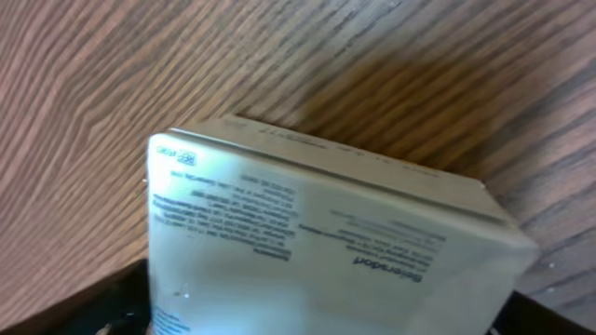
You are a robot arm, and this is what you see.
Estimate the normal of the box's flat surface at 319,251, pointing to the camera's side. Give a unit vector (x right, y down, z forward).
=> x=-0.19, y=0.28, z=-0.94
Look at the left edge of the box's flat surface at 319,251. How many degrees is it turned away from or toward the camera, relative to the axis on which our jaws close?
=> 11° away from the camera
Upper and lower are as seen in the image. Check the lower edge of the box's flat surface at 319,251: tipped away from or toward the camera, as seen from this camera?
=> away from the camera
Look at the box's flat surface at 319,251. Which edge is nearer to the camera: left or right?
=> the right edge
